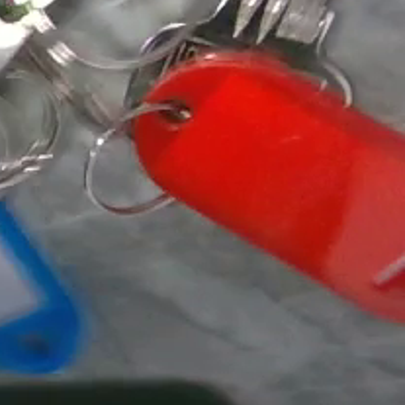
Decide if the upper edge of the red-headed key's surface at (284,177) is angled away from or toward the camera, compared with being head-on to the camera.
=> Toward
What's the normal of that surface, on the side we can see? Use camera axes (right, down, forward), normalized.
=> (-0.08, 0.41, -0.91)
